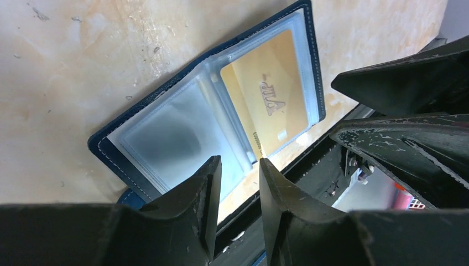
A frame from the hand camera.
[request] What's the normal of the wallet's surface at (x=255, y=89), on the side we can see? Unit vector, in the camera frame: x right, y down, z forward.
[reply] (0.50, 0.44, -0.75)
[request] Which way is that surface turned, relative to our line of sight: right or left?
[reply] right
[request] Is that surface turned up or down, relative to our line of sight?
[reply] down
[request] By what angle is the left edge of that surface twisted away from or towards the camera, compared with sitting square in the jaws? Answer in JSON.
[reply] {"direction": "towards", "degrees": 31}
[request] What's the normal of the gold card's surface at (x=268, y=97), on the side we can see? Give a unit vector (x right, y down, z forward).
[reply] (0.50, 0.44, -0.74)
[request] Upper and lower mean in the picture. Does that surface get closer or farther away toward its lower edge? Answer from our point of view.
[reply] farther away
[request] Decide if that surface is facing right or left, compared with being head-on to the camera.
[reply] right
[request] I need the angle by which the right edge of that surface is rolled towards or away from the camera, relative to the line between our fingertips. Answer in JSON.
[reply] {"direction": "away", "degrees": 31}
